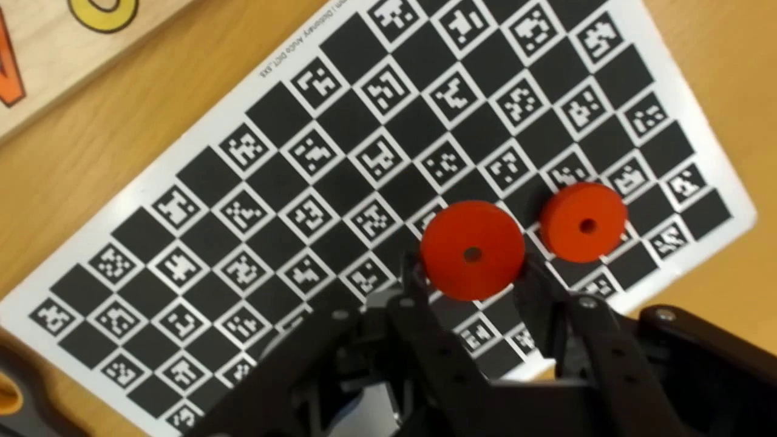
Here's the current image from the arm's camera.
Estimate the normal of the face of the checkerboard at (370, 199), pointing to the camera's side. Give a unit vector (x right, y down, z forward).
[0.07, 0.31, -0.95]

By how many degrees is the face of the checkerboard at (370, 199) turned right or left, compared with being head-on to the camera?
Right by 2°.

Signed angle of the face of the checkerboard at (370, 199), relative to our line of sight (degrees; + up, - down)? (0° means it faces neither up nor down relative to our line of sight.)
-16

